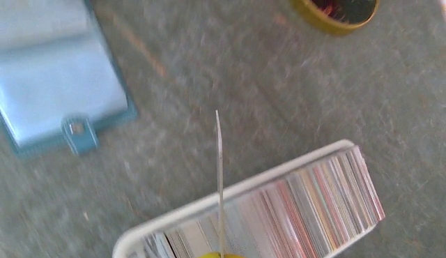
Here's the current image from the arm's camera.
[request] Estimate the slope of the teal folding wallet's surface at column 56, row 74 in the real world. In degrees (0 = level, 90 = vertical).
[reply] 0°.
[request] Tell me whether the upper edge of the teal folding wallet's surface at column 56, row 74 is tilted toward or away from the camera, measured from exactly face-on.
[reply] Away.
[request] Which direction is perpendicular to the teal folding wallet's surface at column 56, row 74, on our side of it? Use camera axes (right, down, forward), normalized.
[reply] [0.36, -0.21, -0.91]
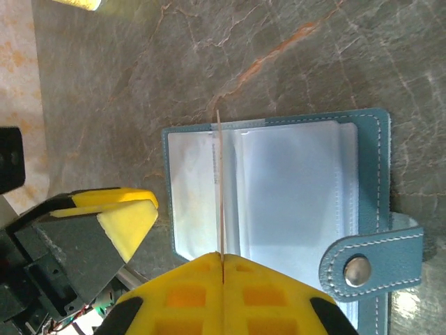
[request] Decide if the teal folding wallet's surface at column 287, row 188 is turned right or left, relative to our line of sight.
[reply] Left.
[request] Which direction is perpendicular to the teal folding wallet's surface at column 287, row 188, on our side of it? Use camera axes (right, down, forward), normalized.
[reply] [-0.71, 0.11, -0.70]
